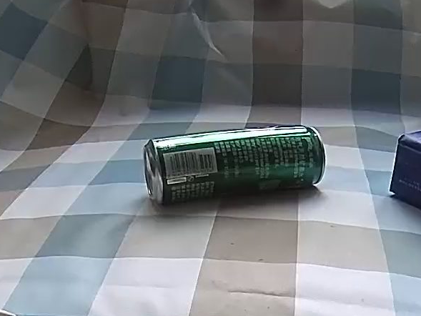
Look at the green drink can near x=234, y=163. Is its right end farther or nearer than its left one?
Farther

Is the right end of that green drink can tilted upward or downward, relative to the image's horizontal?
Up

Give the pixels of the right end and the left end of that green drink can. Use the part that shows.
x=324, y=153 and x=145, y=179

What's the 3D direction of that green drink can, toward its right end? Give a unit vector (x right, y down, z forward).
(0.96, -0.16, 0.23)

